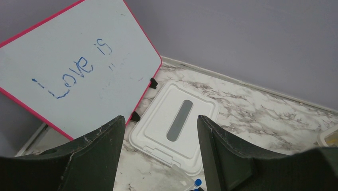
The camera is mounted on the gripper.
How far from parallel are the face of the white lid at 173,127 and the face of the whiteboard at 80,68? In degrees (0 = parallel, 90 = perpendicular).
47 degrees
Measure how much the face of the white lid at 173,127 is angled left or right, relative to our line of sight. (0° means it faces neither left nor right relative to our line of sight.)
right by 15 degrees
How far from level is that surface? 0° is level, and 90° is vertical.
0 degrees
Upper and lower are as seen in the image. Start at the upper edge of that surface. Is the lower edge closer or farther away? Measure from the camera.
closer
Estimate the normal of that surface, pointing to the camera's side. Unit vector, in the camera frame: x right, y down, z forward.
(0.21, -0.64, -0.74)
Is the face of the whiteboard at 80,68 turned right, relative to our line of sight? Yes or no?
yes
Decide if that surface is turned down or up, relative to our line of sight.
up
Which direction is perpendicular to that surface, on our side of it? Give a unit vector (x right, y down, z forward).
(0.81, -0.14, -0.56)
